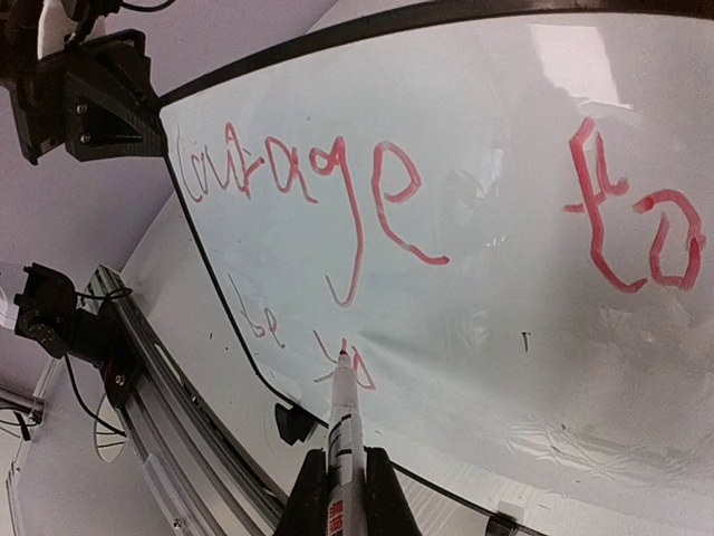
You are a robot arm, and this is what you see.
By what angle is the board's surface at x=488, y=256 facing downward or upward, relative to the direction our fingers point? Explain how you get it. Normal (right, down, forward): x=-0.61, y=0.52, z=-0.60
Fingers: x=-0.02, y=-0.44, z=0.90
Result: Down by 15°.
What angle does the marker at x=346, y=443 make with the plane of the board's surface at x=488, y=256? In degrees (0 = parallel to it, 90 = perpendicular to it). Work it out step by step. Ends: upper x=345, y=351; lower x=347, y=535
Axis, lower to upper (right, down, forward): x=-0.03, y=-0.31, z=0.95
Other normal: x=-0.61, y=0.52, z=-0.60
Result: 46°.
